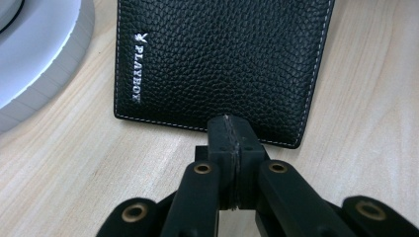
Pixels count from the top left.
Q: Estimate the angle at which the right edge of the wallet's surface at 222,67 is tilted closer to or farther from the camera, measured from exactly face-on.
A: Closer to the camera by 1°
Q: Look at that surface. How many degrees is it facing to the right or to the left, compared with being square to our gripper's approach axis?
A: To the left by 5°
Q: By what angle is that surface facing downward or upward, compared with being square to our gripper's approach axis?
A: Upward by 9°
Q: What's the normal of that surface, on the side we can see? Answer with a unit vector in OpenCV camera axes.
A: x=-0.08, y=0.15, z=-0.98
